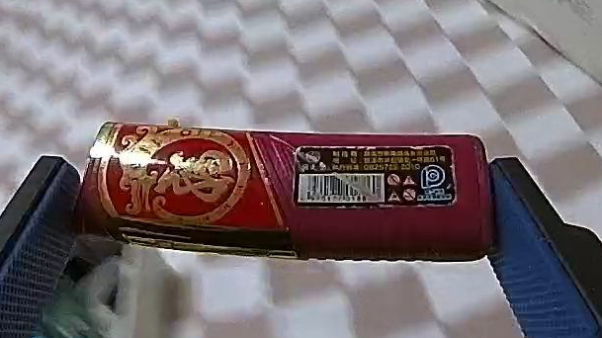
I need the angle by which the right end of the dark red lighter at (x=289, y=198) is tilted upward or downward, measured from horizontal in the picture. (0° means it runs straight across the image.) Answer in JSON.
{"direction": "down", "degrees": 4}

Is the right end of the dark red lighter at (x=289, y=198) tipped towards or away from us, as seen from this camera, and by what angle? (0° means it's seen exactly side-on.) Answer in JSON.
{"direction": "towards", "degrees": 4}

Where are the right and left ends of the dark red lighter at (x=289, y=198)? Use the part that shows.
(x=498, y=206) and (x=82, y=175)

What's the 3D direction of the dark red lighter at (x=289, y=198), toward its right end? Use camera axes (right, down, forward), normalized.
[1.00, 0.07, -0.05]

